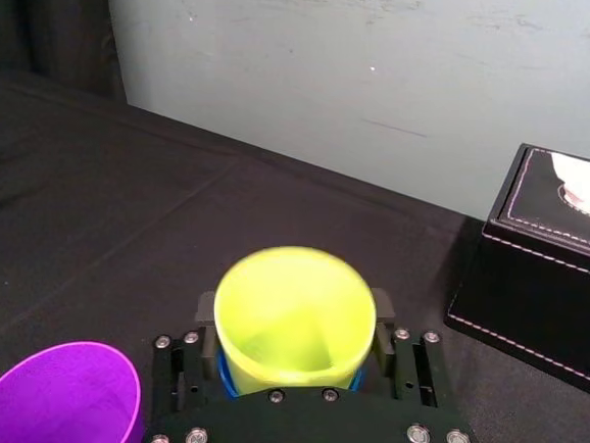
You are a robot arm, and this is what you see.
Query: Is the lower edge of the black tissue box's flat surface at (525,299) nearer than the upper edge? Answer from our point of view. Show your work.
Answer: Normal (right, down, forward): (-0.54, 0.50, -0.67)
Result: no
